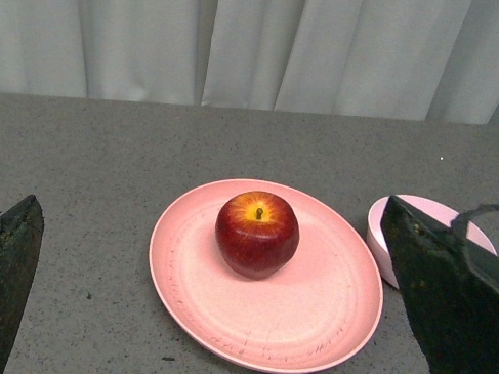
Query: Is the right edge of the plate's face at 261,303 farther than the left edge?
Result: Yes
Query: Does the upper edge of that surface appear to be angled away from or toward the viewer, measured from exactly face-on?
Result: Away
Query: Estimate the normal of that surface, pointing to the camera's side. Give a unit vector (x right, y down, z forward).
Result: [0.17, -0.72, -0.67]
